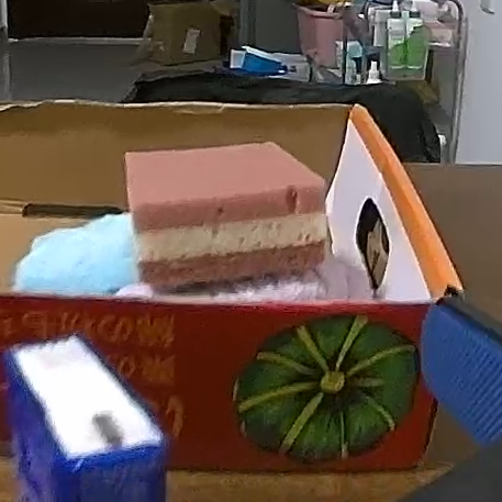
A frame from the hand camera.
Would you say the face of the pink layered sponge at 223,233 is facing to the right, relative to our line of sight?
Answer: yep
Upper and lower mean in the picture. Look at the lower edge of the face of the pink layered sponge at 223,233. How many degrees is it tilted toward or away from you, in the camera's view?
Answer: away by 13 deg
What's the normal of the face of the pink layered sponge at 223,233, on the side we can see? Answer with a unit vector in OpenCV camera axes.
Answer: x=0.18, y=0.24, z=-0.95
